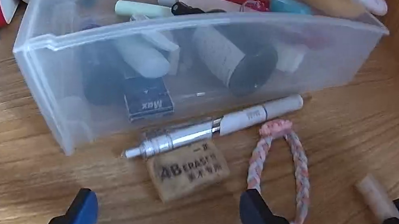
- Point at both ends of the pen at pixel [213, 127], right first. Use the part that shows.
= [303, 100] and [123, 154]
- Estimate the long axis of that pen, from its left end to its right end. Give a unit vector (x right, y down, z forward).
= (0.89, -0.24, 0.39)
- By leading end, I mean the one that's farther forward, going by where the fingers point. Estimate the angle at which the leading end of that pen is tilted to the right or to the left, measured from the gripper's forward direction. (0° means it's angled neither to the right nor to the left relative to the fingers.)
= right by 72 deg
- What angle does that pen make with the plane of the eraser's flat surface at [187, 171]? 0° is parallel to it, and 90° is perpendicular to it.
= 1 deg
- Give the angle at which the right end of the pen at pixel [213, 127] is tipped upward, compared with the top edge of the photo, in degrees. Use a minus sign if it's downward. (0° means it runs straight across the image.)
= 17
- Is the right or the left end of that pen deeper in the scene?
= right
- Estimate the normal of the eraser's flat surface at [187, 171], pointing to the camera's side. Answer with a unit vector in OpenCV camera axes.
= (0.14, -0.65, -0.75)
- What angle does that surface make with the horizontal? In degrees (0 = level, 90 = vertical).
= 2 deg
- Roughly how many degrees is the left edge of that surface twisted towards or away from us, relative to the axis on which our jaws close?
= towards by 1 deg
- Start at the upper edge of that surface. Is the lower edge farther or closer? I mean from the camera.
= closer
